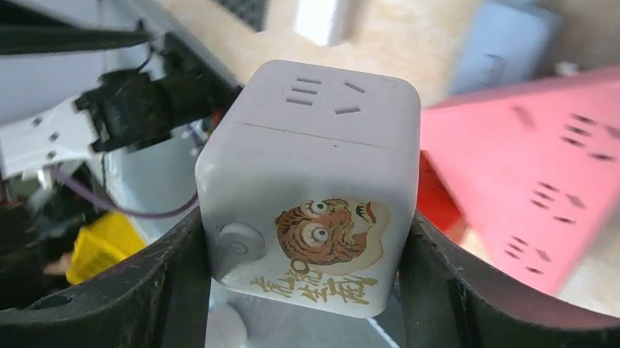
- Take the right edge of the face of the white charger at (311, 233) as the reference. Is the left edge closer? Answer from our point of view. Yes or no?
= No.
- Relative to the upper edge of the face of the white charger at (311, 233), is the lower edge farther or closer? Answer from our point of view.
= Farther.
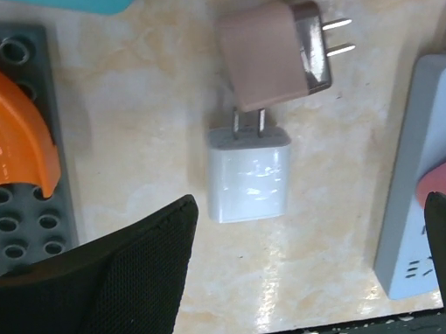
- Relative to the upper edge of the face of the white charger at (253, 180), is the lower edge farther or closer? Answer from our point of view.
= Farther.
